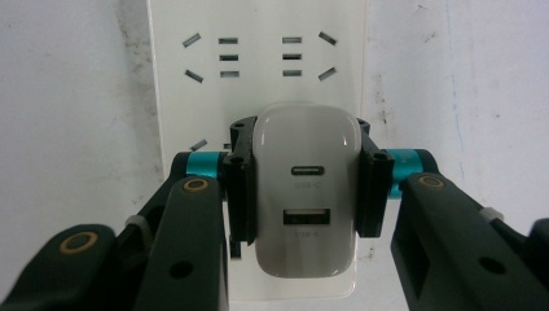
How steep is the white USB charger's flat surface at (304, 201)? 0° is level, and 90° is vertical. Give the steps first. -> Normal (right, down, forward): (0.01, 0.17, -0.98)
Up: (0.02, 0.21, -0.98)
Result: 2°.
